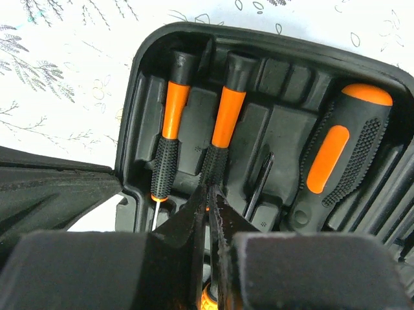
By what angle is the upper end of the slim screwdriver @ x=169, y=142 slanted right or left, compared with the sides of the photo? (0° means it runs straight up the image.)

Right by 10°.

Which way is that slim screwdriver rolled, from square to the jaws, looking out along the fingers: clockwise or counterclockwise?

Clockwise.

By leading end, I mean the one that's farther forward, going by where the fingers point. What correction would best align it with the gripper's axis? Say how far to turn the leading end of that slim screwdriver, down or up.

Turn it down by 68°.

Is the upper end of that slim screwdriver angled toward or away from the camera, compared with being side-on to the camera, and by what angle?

Toward by 29°.

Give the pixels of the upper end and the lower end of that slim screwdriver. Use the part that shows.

x=185, y=52 and x=153, y=229

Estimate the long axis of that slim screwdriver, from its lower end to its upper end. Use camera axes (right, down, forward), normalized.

x=0.22, y=-0.87, z=-0.45

